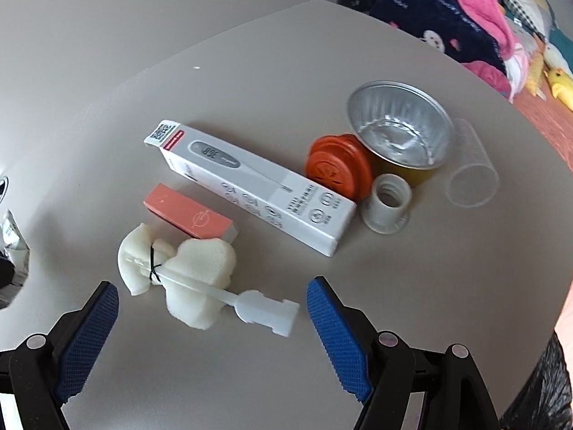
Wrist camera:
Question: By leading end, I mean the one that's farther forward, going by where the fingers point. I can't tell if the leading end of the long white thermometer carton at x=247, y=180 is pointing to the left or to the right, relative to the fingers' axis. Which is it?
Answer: left

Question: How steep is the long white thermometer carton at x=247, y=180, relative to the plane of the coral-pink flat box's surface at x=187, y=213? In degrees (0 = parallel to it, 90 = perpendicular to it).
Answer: 0 degrees

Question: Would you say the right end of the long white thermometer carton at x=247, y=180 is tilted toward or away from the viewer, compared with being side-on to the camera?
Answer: toward

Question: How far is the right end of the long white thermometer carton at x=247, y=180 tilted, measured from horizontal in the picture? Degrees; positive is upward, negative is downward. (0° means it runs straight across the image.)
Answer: -27

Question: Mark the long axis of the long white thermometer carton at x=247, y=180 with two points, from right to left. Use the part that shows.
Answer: x=345, y=233 and x=148, y=132

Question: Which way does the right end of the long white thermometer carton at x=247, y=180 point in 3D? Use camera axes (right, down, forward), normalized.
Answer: [0.84, 0.46, -0.28]

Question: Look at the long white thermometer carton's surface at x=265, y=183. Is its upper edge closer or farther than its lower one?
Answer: farther

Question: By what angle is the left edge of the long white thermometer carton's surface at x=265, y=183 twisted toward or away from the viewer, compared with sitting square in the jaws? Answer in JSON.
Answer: {"direction": "away", "degrees": 17}

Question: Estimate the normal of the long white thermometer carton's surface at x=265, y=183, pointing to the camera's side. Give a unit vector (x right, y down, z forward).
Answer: [-0.06, -0.44, -0.90]

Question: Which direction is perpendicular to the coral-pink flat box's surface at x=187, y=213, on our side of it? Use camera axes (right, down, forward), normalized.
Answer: [-0.06, -0.44, -0.90]

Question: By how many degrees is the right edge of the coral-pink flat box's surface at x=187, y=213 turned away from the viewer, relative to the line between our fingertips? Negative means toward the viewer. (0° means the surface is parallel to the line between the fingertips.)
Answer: -17

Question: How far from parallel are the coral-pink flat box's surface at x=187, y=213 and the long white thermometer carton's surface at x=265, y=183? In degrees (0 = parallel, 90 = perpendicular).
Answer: 0 degrees

